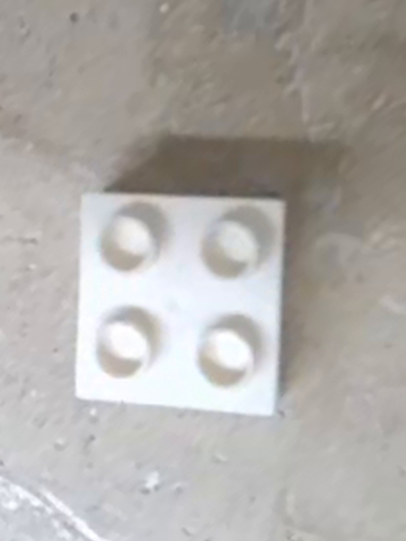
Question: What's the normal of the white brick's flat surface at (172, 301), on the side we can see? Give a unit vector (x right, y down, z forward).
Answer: x=-0.08, y=0.01, z=-1.00

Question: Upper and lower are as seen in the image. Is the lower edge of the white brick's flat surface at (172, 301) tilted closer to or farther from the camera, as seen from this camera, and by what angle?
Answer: farther from the camera by 2 degrees

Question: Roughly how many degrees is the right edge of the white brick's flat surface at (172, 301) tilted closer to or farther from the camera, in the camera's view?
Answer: closer to the camera by 6 degrees

